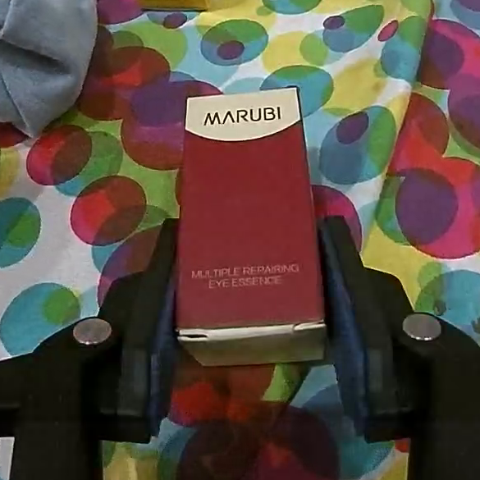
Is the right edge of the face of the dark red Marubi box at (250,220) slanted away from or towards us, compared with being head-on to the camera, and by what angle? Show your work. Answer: Normal (right, down, forward): x=-0.12, y=-0.44, z=-0.89
Result: Towards by 6 deg
